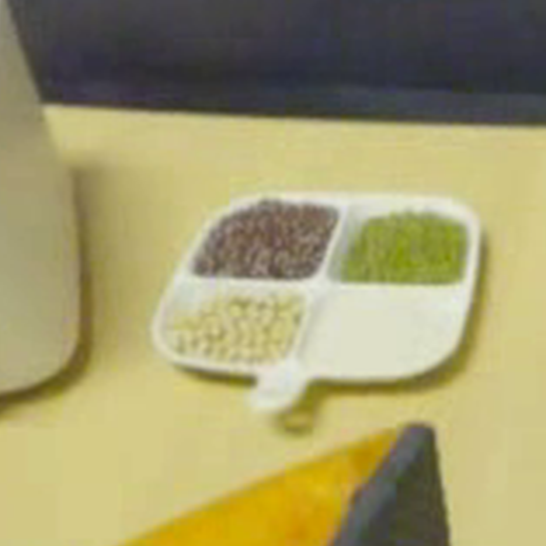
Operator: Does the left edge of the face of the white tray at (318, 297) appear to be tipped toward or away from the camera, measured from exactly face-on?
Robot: Away
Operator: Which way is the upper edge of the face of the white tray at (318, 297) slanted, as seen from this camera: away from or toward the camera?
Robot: Away
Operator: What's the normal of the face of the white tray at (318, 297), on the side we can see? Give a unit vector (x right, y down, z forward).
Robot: x=-0.20, y=-0.75, z=-0.63
